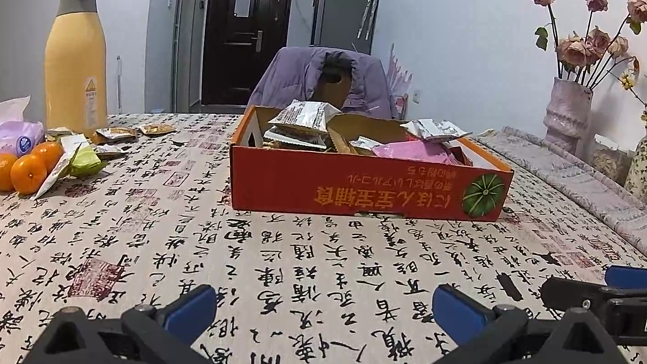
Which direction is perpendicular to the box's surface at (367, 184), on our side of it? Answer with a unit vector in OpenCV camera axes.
(0.10, 0.44, -0.89)

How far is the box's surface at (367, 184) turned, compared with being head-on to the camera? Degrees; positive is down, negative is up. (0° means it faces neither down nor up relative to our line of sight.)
28

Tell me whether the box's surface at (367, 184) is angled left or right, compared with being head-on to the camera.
Right

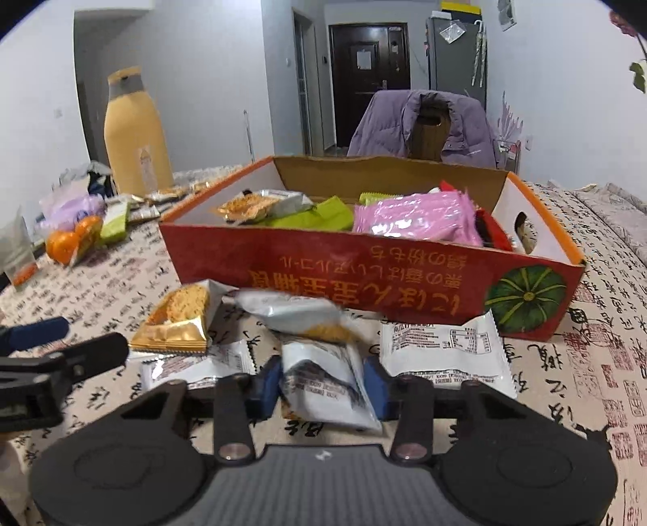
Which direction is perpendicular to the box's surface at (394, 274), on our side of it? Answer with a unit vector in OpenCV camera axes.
(-0.29, 0.57, -0.77)

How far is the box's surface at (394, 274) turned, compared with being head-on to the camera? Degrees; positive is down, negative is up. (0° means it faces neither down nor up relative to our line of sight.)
37

